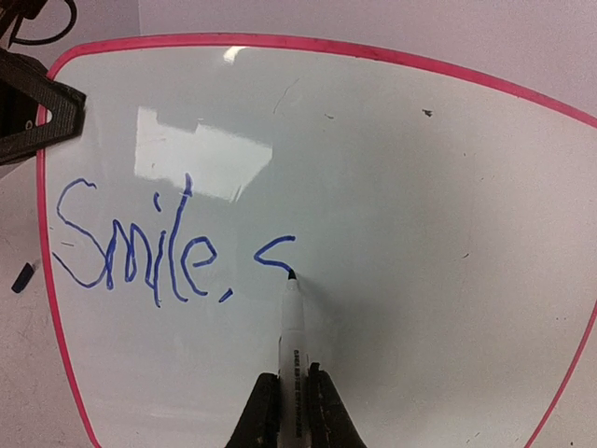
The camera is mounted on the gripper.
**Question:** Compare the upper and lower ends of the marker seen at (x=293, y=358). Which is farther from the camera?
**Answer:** The upper end

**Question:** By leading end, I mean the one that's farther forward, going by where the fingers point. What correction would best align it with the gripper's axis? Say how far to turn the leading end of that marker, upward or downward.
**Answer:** Turn it 8 deg upward

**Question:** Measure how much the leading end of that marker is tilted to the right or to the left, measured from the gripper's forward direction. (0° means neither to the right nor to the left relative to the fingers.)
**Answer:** 0 deg

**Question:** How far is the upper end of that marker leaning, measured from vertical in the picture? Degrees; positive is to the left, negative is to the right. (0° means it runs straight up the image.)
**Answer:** 1

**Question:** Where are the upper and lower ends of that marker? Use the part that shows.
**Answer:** (x=292, y=269) and (x=294, y=447)

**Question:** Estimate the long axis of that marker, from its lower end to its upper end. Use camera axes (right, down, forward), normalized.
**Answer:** [-0.03, -0.31, 0.95]

